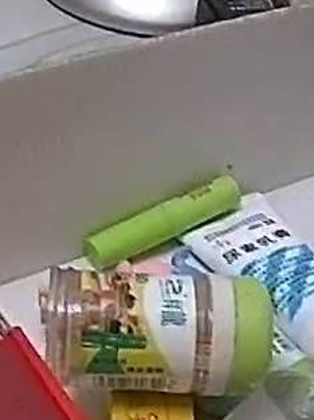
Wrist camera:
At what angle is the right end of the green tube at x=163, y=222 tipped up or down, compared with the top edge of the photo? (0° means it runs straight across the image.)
Up by 25 degrees
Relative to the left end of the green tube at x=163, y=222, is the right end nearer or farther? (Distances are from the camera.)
Farther
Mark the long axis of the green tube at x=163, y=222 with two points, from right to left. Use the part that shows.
x=239, y=186 and x=86, y=257
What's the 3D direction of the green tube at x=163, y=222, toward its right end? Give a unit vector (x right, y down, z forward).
[0.83, -0.38, 0.41]
